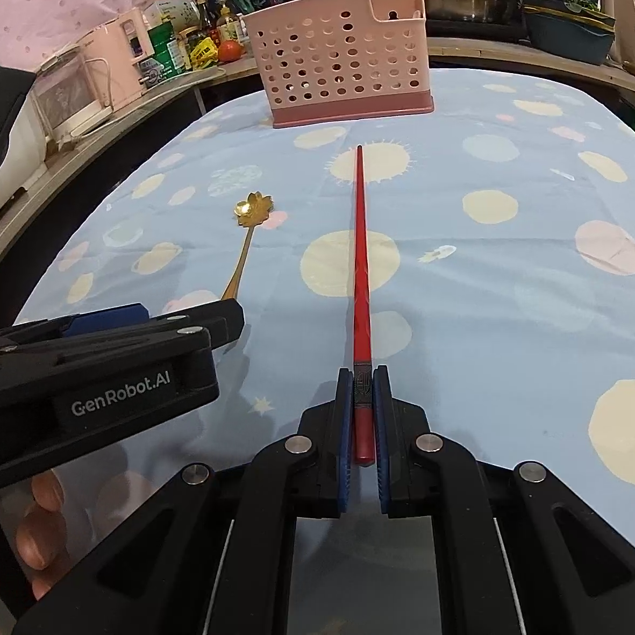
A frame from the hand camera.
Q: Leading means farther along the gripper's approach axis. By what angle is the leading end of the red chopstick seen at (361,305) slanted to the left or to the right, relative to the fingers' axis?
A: 1 degree to the left
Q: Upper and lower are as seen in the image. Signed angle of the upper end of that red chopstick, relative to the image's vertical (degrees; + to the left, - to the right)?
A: 1
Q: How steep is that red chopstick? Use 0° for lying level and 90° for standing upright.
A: 3 degrees
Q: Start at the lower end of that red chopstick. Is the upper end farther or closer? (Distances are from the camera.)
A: farther
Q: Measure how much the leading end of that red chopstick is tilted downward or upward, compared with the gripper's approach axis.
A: 33 degrees upward
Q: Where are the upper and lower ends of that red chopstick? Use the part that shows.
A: (359,145) and (365,465)
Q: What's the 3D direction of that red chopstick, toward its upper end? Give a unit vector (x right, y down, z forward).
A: (0.07, -0.78, 0.63)
